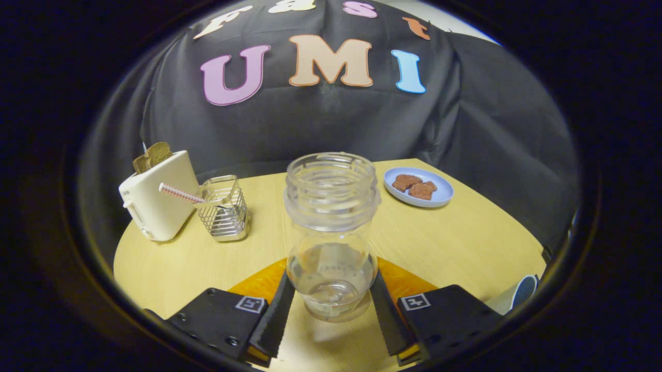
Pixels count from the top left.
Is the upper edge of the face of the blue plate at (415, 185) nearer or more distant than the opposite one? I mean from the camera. more distant
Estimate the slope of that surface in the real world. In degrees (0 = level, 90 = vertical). 2°
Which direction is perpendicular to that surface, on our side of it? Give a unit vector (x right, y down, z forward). x=0.04, y=-0.84, z=-0.55
